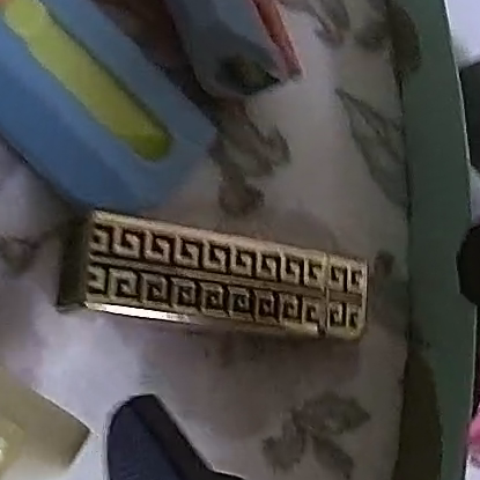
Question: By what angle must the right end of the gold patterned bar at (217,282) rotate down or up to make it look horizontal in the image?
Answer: Turn it 9 deg up

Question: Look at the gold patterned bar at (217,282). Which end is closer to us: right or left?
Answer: Left

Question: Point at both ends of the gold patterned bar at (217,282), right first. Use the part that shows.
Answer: (370,305) and (61,258)

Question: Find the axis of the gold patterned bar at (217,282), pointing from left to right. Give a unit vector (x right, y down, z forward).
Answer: [0.83, 0.15, 0.54]

